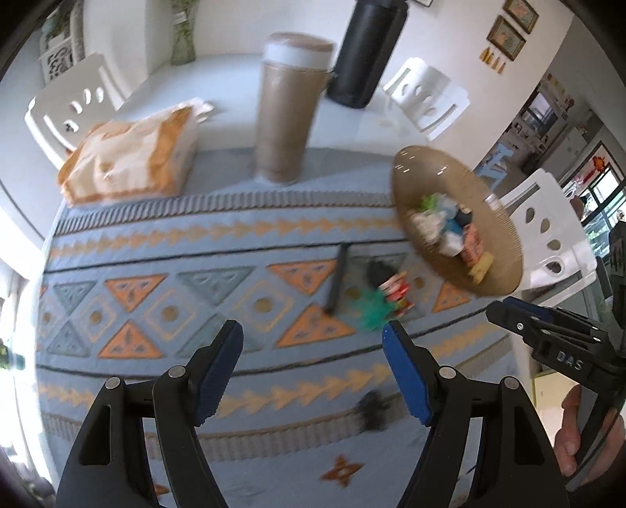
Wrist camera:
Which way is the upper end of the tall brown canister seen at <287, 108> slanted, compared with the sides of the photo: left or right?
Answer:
Right
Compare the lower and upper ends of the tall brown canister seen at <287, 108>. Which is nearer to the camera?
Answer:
Upper
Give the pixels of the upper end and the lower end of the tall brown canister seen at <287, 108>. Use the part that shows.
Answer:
<303, 33> and <275, 185>
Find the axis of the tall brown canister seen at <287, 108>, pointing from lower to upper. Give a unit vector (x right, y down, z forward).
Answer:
(0.21, -0.48, -0.85)
